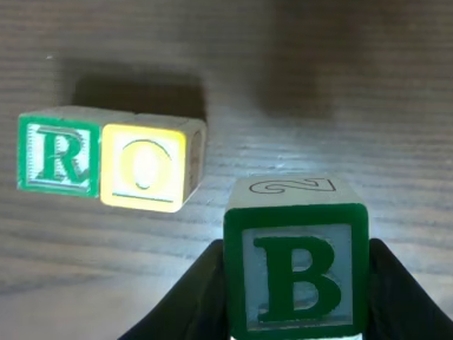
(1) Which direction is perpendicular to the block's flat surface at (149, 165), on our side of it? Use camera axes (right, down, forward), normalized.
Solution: [-0.17, 0.26, -0.95]
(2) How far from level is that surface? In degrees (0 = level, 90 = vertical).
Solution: 1 degree.
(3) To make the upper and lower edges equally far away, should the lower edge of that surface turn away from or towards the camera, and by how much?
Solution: Turn it towards the camera by 15 degrees.
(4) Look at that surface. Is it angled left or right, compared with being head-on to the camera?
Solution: Left.
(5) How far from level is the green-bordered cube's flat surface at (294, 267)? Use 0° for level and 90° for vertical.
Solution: 8 degrees.
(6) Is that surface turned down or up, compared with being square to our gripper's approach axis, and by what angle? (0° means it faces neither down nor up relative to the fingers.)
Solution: Up by 23 degrees.
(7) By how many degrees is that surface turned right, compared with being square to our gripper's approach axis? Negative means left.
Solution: 5
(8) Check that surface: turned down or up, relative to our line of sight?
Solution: Down.
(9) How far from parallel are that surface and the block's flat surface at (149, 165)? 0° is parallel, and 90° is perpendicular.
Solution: 7 degrees.
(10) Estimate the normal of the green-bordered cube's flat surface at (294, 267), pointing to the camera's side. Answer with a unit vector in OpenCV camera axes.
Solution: [-0.09, 0.17, -0.98]
